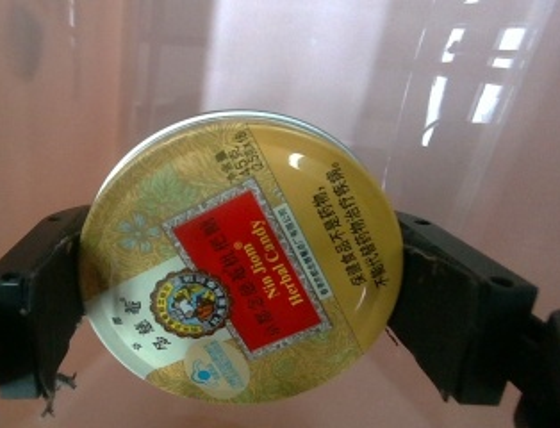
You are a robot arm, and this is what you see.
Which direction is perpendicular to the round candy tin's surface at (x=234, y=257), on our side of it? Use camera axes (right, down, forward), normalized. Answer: (0.17, 0.29, -0.94)
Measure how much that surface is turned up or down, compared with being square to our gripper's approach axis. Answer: 1° up
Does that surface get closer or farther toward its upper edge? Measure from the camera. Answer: closer
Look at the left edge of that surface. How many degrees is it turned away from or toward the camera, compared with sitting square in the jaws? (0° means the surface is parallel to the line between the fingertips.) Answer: 3° away from the camera
